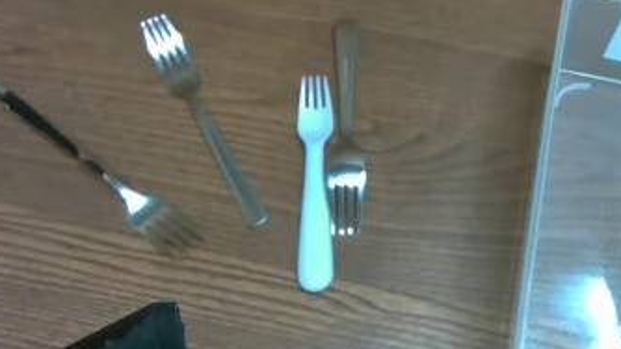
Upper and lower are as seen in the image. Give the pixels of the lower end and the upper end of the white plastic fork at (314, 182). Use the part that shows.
(315, 292) and (314, 76)
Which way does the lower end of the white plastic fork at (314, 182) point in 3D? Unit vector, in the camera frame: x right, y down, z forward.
(0.01, 0.88, -0.47)
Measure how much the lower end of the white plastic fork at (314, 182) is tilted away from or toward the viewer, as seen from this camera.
Toward by 28°.
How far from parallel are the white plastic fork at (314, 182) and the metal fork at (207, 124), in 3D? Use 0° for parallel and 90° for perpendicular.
26°.
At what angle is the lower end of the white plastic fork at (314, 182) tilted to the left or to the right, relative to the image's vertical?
0°.
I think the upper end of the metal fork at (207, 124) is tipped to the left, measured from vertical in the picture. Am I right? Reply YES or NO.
YES
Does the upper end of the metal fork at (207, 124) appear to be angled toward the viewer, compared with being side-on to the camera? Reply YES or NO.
NO
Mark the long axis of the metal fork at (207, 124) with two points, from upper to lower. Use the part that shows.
(150, 18) and (261, 224)
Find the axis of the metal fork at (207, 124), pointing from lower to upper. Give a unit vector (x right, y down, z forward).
(-0.46, -0.79, 0.42)
